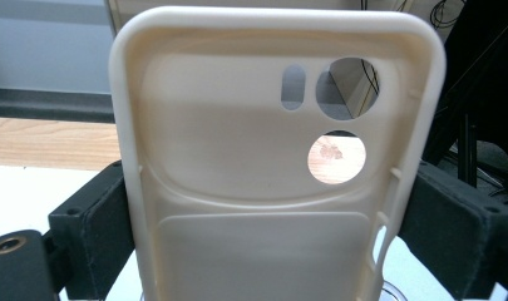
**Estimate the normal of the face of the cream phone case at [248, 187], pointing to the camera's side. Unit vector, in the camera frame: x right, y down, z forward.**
[0.04, 0.32, -0.95]

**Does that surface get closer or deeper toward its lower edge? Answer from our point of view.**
Deeper

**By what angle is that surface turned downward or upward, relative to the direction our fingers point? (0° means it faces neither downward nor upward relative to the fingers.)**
0°

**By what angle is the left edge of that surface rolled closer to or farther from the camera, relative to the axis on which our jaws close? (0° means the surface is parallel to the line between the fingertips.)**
0°

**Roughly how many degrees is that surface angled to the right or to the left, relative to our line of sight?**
To the right by 2°

